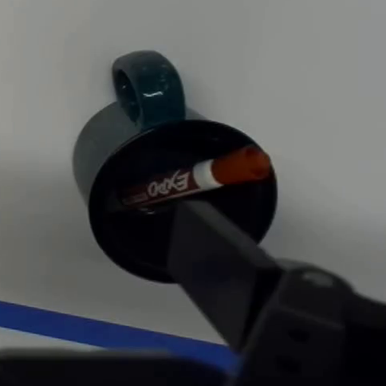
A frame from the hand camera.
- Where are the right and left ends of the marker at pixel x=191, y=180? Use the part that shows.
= x=269, y=158 and x=120, y=200
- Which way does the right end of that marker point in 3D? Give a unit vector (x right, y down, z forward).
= (0.74, -0.22, -0.63)
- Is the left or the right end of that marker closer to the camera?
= Right
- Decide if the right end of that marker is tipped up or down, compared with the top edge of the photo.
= Up
